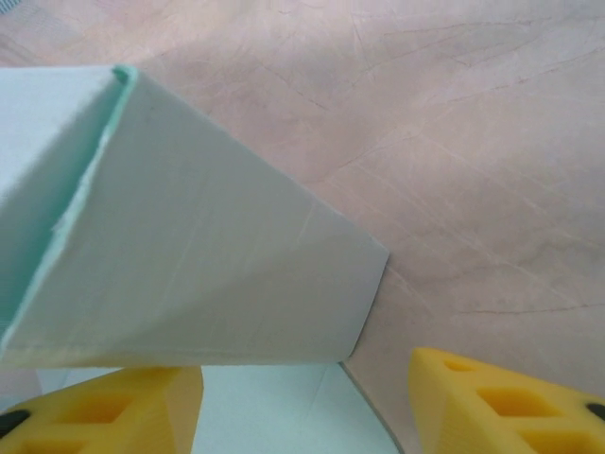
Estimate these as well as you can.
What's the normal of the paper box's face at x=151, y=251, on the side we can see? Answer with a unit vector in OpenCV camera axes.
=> [0.73, 0.24, -0.63]
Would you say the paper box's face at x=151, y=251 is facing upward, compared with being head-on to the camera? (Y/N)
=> N
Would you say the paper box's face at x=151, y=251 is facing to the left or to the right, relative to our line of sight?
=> To the right.
